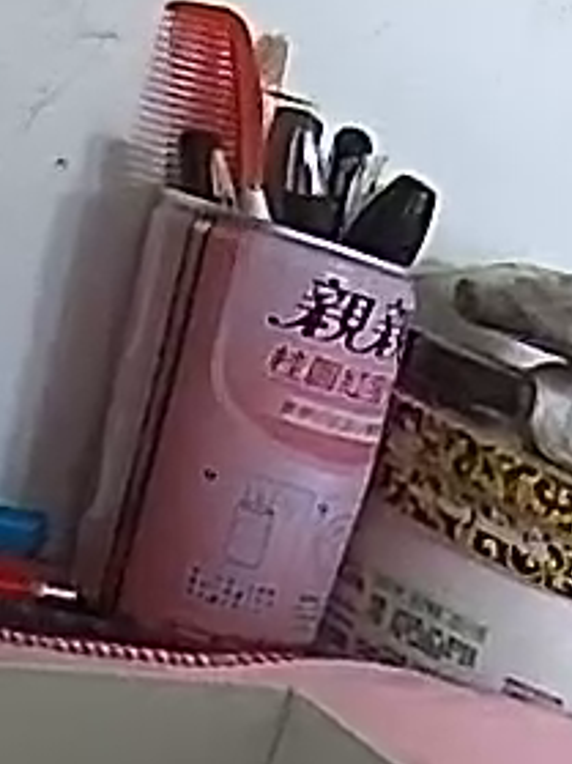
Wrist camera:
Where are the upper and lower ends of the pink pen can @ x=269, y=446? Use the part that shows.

x=316, y=237 and x=216, y=657

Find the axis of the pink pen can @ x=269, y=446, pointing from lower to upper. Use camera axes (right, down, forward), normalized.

x=0.27, y=-0.95, z=-0.13

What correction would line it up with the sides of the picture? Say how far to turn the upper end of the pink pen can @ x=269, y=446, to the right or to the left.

Turn it to the left by 13°.

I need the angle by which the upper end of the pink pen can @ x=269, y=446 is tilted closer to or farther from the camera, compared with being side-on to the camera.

Closer to the camera by 10°.

